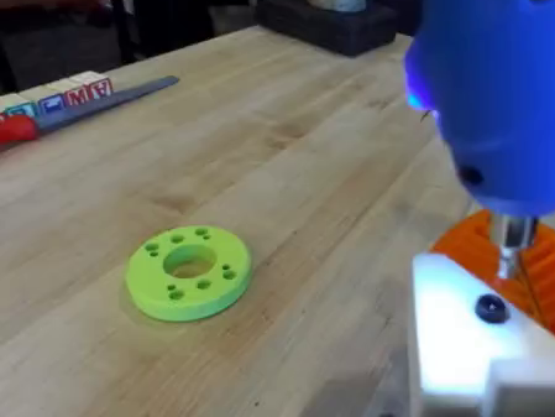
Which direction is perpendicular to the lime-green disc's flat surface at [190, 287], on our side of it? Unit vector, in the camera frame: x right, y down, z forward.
(-0.02, -0.78, -0.63)
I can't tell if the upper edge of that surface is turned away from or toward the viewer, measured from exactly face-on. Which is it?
away from the viewer
